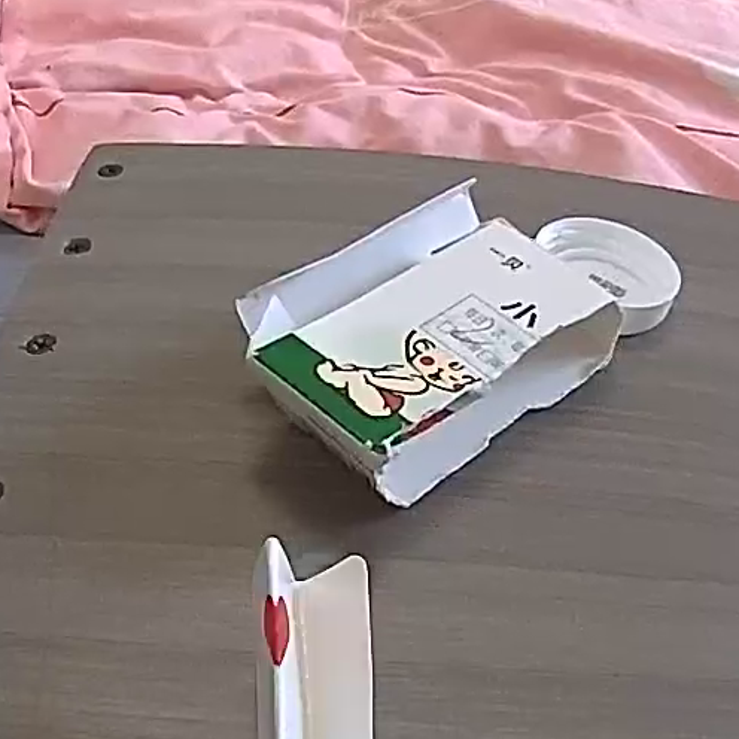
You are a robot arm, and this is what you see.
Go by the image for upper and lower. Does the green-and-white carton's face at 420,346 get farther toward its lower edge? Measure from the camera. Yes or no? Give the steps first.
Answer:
Normal (right, down, forward): (0.09, -0.72, -0.69)
Result: no
